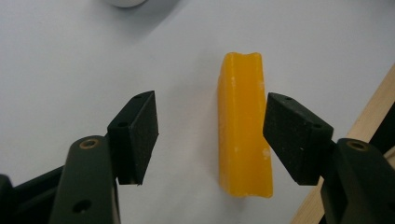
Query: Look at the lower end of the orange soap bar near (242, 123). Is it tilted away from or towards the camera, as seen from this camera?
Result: Towards the camera.
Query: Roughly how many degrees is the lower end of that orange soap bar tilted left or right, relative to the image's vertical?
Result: Right by 3°.
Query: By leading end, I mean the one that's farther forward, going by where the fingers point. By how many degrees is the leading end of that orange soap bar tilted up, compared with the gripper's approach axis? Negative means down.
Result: 62
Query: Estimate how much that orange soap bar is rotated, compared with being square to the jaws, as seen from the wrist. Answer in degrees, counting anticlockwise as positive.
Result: 0
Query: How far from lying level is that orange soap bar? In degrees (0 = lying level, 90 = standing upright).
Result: 5°.
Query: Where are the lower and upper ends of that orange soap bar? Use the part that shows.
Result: (245, 196) and (239, 52)
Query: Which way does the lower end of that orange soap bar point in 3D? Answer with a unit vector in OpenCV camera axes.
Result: [0.00, 0.98, -0.19]
